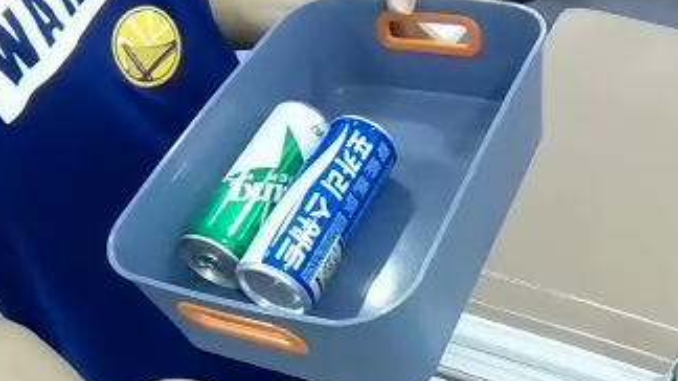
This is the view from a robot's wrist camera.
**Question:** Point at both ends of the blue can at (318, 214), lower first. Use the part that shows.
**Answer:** (258, 304) and (380, 126)

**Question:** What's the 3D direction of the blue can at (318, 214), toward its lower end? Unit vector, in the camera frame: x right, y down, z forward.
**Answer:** (-0.48, 0.71, -0.52)

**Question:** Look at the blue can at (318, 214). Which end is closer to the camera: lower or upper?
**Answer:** the lower end

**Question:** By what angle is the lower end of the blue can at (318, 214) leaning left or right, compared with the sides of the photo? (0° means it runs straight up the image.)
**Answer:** 34 degrees left

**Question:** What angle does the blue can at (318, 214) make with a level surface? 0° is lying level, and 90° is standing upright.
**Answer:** 1 degree

